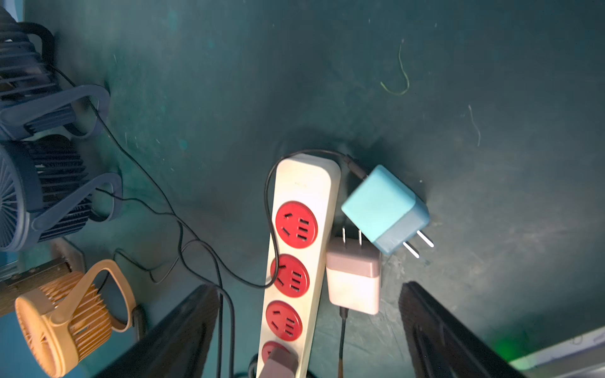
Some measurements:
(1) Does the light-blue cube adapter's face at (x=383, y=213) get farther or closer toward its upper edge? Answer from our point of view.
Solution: Closer
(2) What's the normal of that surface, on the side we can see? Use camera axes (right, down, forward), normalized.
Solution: (-0.39, 0.22, -0.89)
